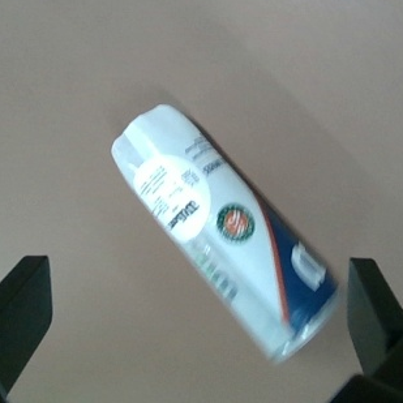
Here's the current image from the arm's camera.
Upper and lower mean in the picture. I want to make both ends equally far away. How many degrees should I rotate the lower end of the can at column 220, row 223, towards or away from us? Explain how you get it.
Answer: Ends: lower column 311, row 337; upper column 136, row 118
Axis, upper to lower (right, down, forward): x=0.62, y=0.77, z=-0.16
Result: turn it away from us by 6 degrees
